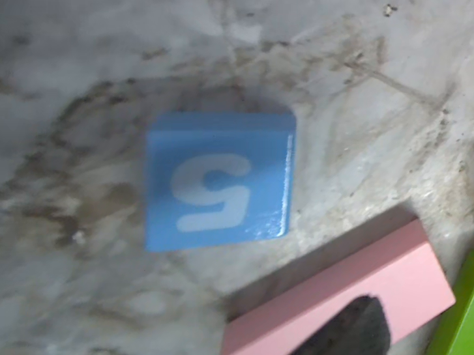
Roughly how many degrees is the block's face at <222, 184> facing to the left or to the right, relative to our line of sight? 7° left.
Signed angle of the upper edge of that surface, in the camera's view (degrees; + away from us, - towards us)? -25
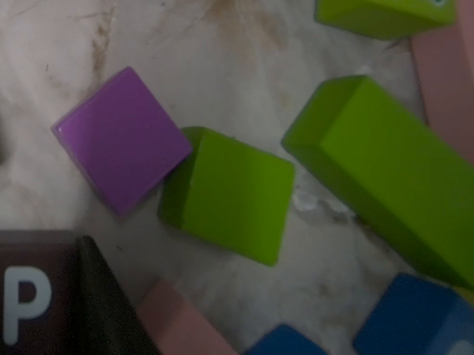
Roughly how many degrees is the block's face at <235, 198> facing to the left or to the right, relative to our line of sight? 36° right.
